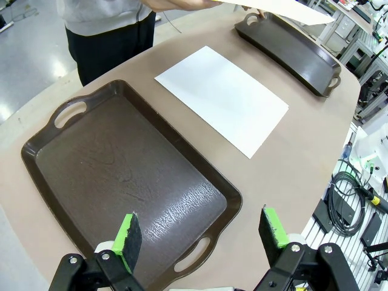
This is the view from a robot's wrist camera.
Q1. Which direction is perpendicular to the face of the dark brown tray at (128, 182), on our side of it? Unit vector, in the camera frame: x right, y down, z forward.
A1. [0.17, -0.43, -0.89]

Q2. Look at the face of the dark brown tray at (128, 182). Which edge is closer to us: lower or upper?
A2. Lower.

